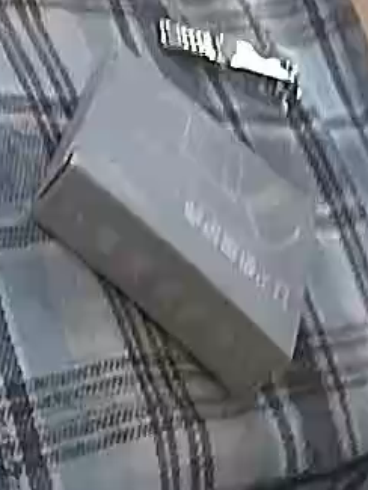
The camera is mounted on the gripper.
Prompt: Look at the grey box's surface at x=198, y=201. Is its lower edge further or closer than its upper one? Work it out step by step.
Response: Normal (right, down, forward): (0.62, -0.48, -0.62)
Result: Closer

